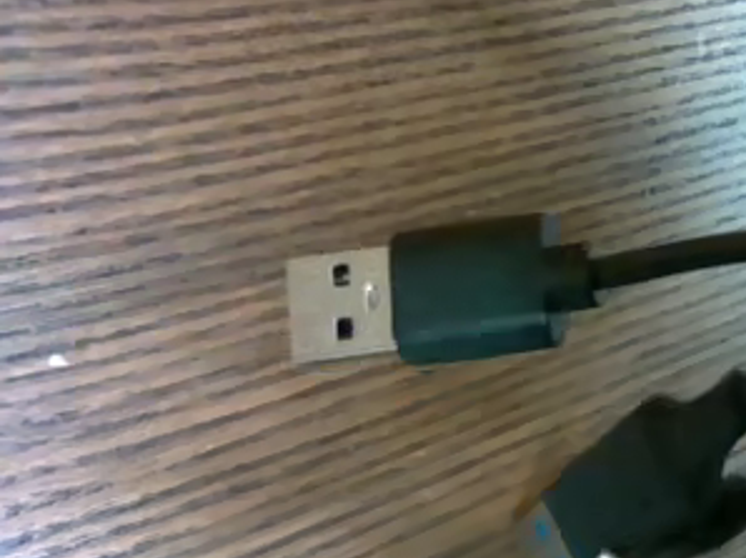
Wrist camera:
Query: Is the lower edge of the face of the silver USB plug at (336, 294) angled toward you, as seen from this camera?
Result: no
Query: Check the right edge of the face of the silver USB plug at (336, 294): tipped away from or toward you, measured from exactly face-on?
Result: away from me
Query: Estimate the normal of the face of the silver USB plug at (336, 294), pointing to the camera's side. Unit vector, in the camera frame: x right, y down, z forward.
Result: [0.18, 0.14, -0.97]
